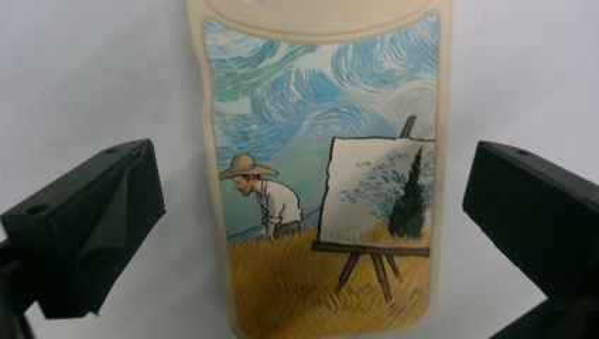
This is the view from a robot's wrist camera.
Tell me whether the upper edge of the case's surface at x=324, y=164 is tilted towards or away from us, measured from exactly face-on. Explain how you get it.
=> Normal (right, down, forward): [0.08, 0.20, -0.98]
Result: Towards
